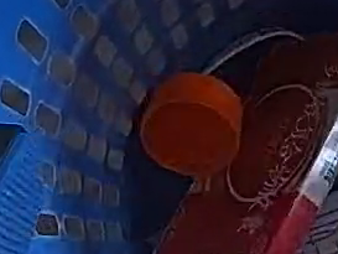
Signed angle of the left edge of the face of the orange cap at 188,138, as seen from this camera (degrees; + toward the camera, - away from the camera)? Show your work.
Normal (right, down, forward): [-0.12, 0.27, -0.96]
Result: -6

